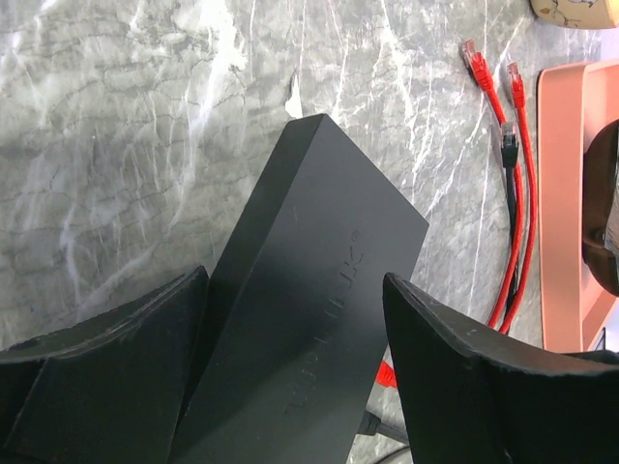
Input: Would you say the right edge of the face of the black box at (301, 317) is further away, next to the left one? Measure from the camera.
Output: yes
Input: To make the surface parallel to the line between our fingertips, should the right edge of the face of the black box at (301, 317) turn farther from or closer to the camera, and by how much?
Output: turn it 42 deg closer to the camera
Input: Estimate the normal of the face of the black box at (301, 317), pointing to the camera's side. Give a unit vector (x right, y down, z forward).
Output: [0.67, 0.07, -0.74]
